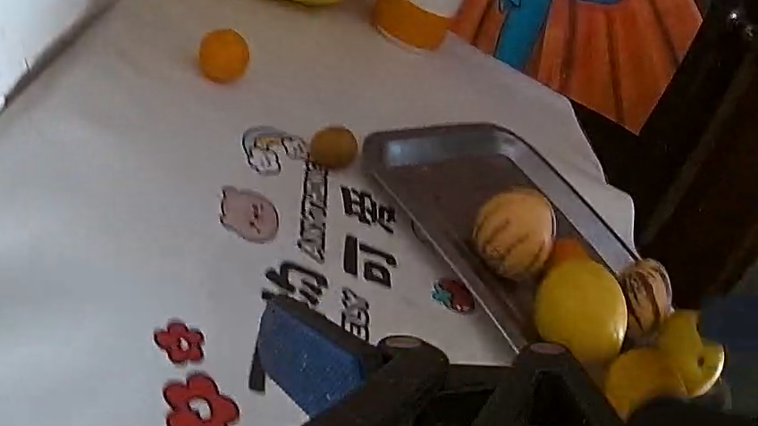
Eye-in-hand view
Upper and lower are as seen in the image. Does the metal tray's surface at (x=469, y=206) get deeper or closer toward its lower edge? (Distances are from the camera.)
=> Closer
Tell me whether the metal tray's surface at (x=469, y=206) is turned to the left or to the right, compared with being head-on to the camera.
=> Right
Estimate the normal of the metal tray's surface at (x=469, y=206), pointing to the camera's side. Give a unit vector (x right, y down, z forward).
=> [0.43, -0.73, -0.54]
